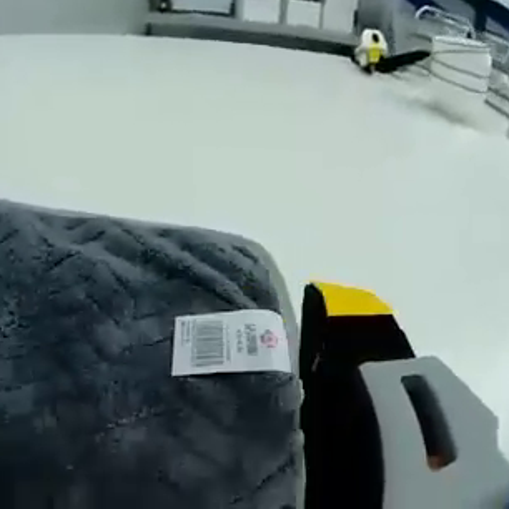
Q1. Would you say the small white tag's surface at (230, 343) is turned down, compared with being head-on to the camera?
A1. no

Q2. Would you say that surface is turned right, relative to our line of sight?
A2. yes

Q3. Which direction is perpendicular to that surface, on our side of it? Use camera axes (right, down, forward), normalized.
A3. (0.21, -0.72, -0.67)

